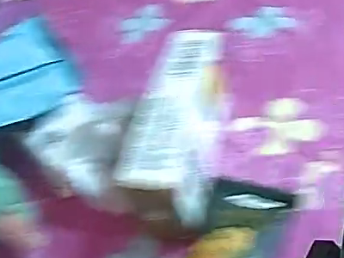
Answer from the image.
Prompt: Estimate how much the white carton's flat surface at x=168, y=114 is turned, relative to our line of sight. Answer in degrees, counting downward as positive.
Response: -42

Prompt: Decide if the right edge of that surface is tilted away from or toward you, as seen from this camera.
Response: Toward.

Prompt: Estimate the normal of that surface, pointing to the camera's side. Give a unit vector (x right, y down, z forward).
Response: x=-0.21, y=-0.64, z=-0.74

